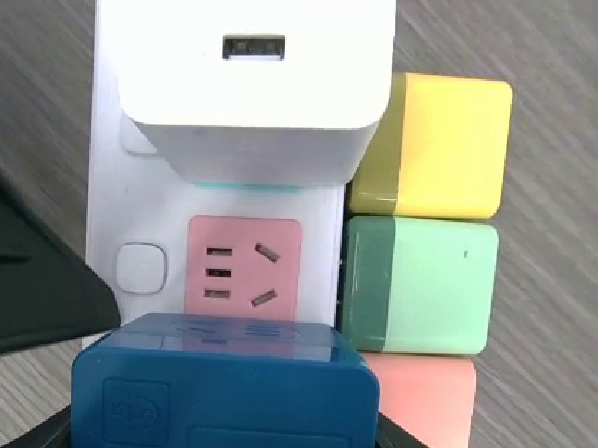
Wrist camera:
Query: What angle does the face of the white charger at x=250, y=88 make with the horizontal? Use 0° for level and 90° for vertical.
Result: 6 degrees
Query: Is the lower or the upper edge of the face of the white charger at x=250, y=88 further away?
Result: the upper edge
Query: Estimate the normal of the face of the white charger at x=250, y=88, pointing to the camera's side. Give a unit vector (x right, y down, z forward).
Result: (-0.01, -0.11, -0.99)
